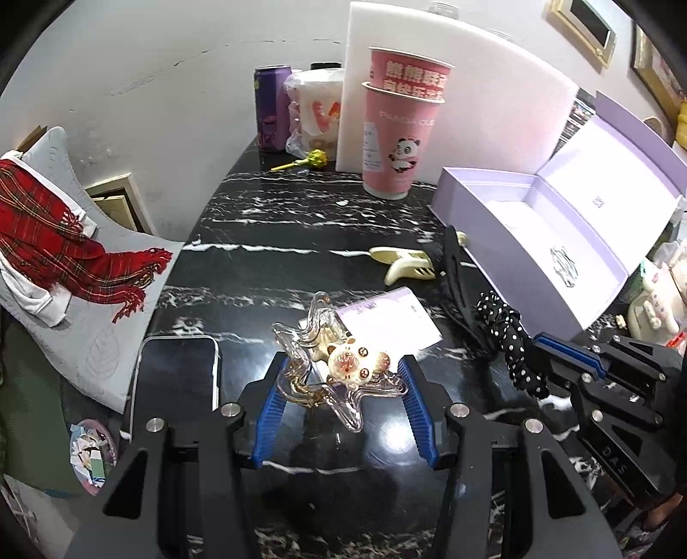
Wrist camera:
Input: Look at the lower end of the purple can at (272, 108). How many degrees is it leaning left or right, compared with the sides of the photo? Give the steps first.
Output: Ends: lower (274, 152); upper (271, 66)
Result: 2° right.
